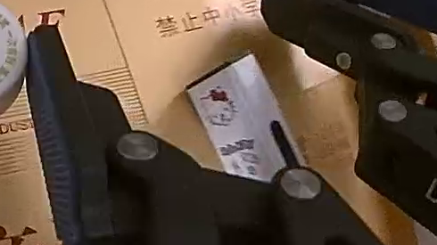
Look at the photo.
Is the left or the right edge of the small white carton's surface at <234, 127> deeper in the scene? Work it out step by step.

Normal (right, down, forward): [-0.70, 0.39, -0.60]
Result: Left

